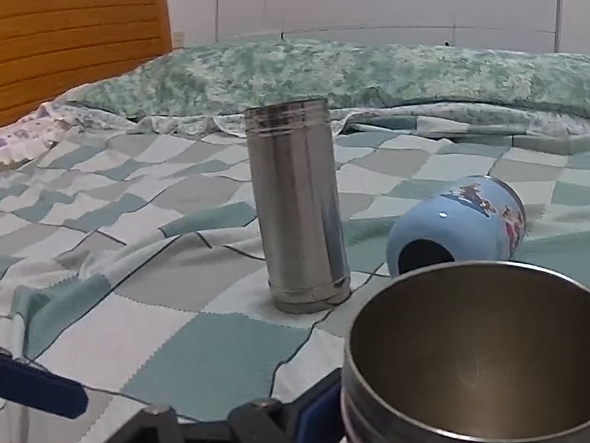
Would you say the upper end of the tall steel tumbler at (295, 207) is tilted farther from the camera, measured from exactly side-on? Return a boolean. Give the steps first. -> Ends: upper (281, 103); lower (314, 311)
Axis, lower to upper (right, down, forward): [-0.17, -0.96, -0.23]
Result: false
